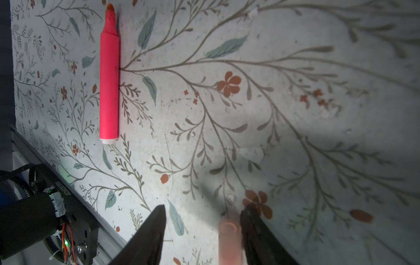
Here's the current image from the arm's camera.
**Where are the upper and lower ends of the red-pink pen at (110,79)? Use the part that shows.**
(109,3) and (110,143)

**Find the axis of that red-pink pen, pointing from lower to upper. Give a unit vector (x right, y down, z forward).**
(0.11, -0.98, -0.19)

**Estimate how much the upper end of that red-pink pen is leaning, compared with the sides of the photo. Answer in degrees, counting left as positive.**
0

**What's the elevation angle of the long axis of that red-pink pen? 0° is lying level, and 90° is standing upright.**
1°

